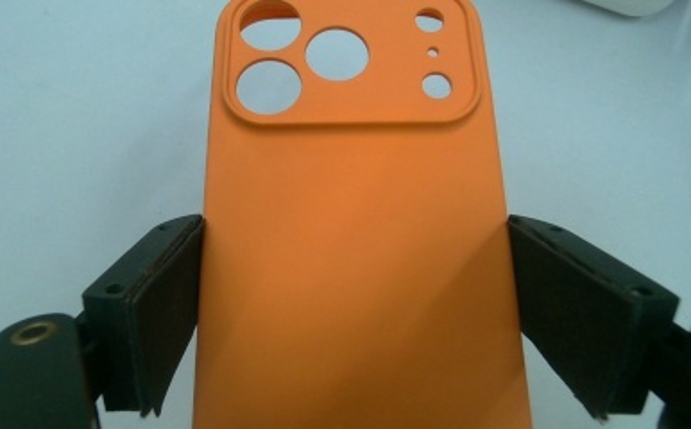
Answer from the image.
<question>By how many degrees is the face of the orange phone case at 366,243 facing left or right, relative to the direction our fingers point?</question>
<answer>0 degrees</answer>
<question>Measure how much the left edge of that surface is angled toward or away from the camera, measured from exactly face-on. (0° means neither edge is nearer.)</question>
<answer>8 degrees toward</answer>
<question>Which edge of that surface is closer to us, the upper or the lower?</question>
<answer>lower</answer>
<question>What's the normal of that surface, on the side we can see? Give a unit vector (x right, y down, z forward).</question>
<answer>[0.08, -0.22, -0.97]</answer>
